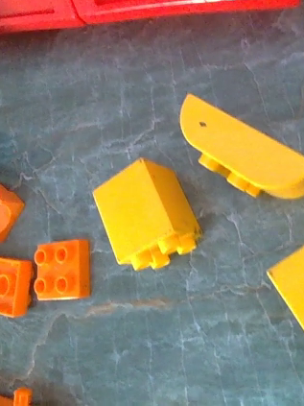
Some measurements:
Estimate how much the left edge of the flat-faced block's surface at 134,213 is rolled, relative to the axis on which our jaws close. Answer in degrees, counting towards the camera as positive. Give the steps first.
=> Normal (right, down, forward): x=-0.51, y=-0.12, z=-0.85
Line between the fingertips: x=1.00, y=0.00, z=-0.06
Result: -27
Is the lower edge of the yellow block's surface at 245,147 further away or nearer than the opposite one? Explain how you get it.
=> Normal (right, down, forward): x=-0.51, y=-0.13, z=-0.85
Result: nearer
